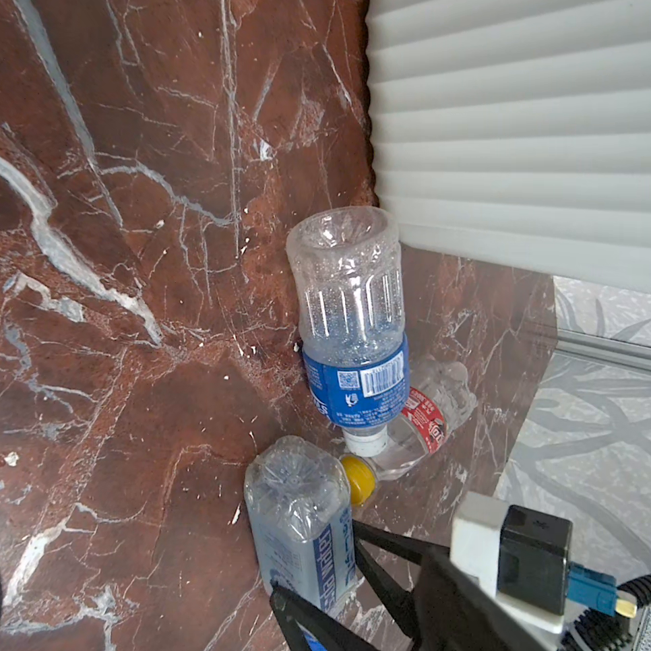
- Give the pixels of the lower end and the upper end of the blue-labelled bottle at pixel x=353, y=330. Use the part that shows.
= x=360, y=456 and x=347, y=207
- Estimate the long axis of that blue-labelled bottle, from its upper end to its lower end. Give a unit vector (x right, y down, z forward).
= x=0.08, y=0.88, z=0.47
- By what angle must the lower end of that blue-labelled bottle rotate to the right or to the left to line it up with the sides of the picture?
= Turn it 3° left.
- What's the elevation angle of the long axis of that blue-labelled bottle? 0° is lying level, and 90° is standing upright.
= 0°.
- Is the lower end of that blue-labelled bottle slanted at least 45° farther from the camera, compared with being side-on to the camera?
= Nope.
